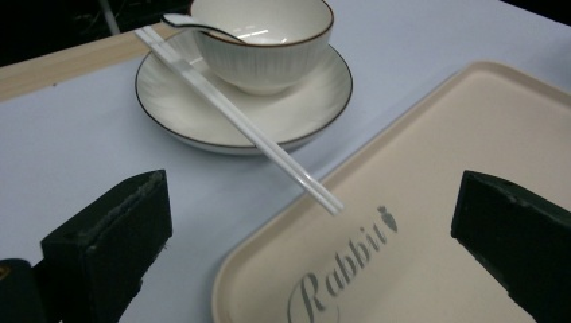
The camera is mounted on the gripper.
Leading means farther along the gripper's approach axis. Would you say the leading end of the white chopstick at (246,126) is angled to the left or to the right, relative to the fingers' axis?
to the left
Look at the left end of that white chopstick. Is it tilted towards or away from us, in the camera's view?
away from us
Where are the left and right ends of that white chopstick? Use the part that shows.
(137,27) and (339,211)
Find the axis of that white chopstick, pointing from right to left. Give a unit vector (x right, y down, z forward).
[-0.68, -0.61, 0.40]
